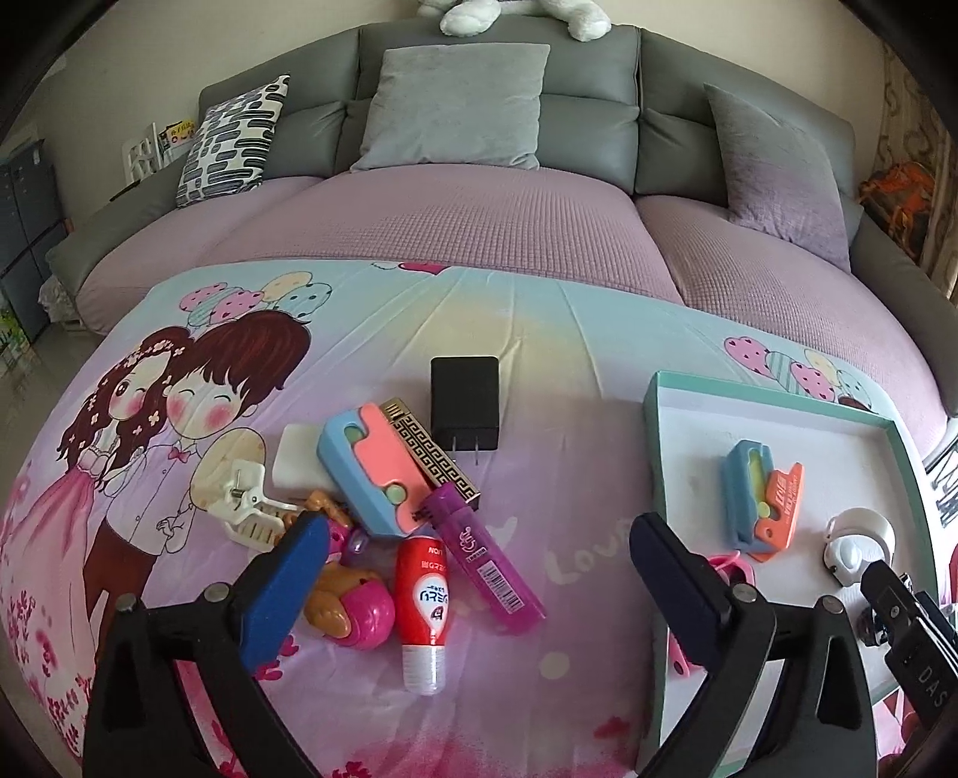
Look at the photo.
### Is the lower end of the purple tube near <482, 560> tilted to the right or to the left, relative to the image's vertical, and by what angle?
35 deg right.

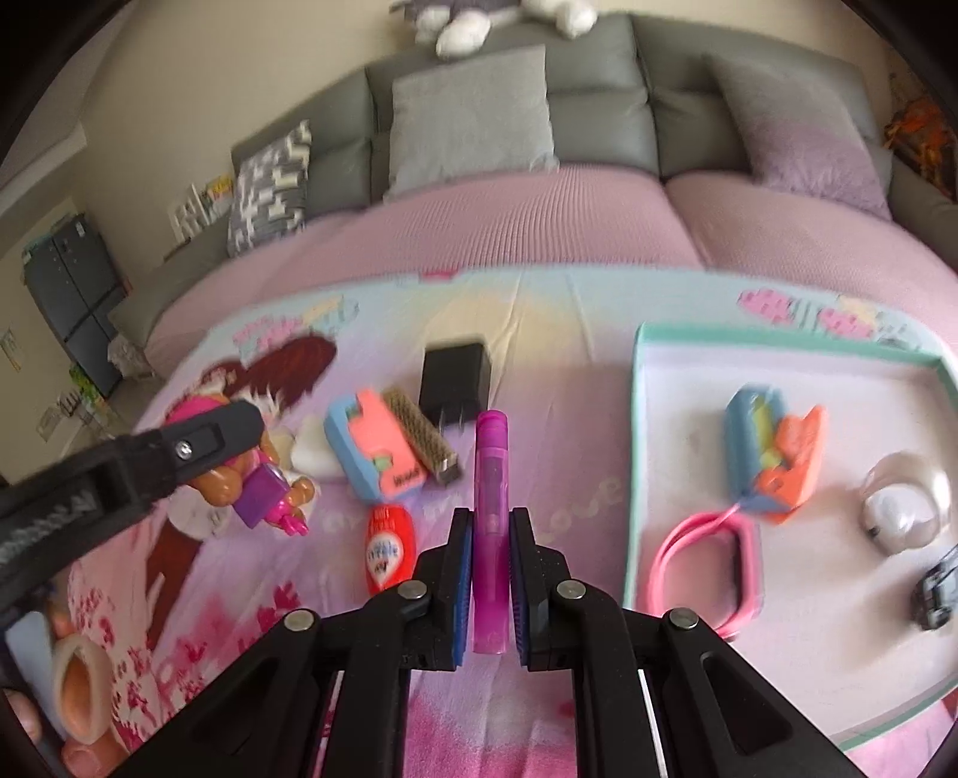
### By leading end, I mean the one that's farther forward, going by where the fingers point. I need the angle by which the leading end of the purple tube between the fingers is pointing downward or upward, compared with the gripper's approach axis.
49 deg up.

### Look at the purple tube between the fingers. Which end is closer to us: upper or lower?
Lower.

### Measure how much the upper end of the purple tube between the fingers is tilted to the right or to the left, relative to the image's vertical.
1 deg right.

